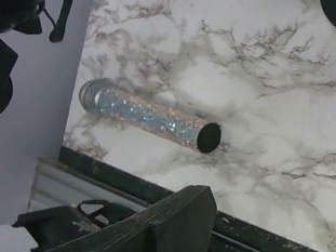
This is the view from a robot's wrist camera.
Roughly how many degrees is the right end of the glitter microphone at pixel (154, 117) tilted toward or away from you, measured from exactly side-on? 51 degrees toward
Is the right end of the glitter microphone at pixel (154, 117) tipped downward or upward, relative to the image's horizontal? down
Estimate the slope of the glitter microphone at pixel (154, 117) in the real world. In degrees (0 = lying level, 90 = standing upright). 1 degree
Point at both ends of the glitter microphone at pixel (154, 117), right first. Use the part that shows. (219, 142) and (80, 89)
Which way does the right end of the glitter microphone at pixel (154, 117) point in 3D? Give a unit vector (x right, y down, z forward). (0.62, 0.25, -0.74)
